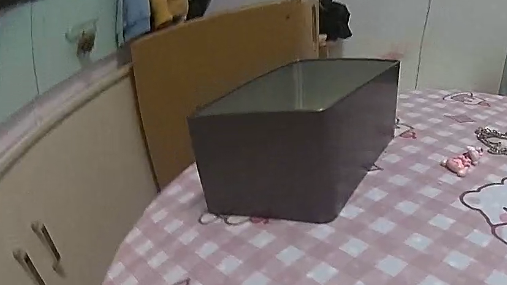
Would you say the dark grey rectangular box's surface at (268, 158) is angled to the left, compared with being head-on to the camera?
Yes
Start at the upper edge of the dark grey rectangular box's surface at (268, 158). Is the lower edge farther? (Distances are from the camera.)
Yes
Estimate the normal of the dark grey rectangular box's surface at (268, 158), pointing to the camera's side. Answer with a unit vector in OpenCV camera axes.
x=-0.52, y=0.38, z=-0.76
